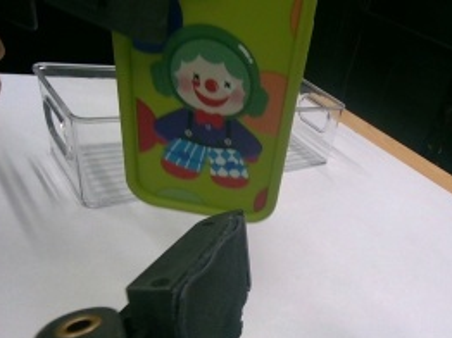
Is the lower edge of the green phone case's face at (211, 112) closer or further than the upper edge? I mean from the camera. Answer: further
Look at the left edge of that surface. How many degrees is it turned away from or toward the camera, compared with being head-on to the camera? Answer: away by 16 degrees
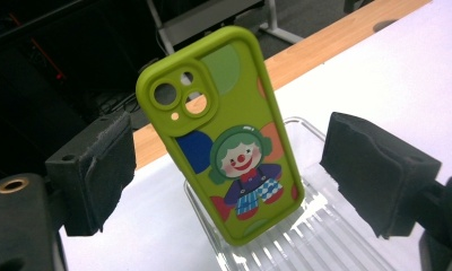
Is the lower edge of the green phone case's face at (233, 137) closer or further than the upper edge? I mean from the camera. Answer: further
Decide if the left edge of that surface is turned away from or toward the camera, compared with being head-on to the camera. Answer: toward
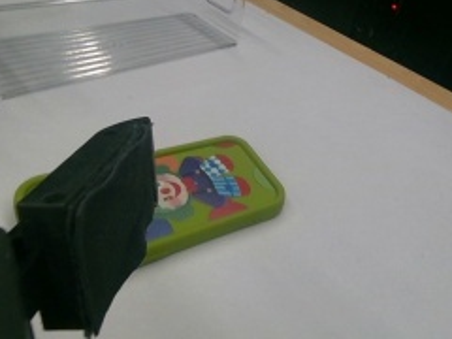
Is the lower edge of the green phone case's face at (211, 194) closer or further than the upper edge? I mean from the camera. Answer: closer
